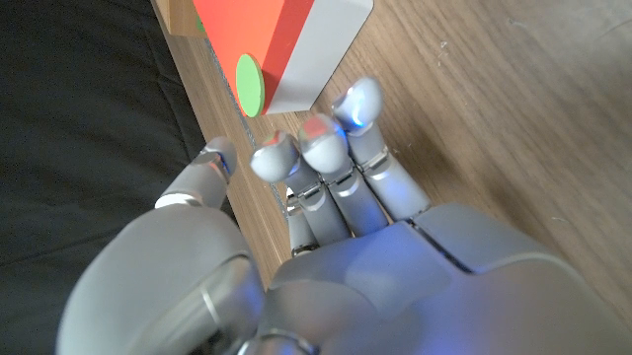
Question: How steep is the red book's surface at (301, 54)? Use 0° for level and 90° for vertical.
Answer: 89°.

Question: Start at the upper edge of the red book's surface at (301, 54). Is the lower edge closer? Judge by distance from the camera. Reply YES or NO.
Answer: NO

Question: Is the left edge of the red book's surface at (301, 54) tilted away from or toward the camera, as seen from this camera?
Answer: Toward the camera.

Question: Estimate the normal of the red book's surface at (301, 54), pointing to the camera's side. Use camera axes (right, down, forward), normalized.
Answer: (0.47, 0.84, -0.27)

